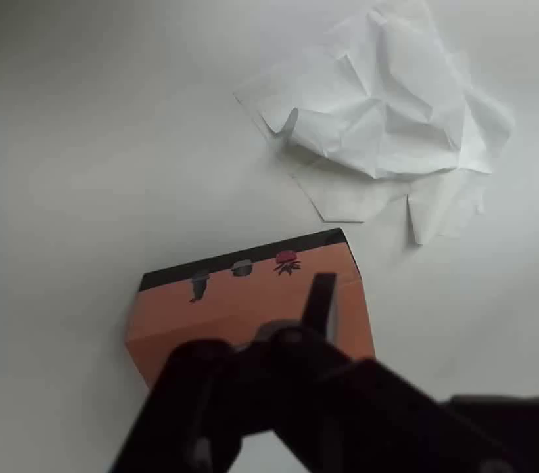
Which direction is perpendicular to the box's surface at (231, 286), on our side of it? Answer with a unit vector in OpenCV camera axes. x=-0.24, y=-0.85, z=-0.47
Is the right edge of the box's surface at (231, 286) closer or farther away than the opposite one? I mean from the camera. closer
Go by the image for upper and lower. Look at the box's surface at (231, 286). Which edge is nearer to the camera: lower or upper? lower
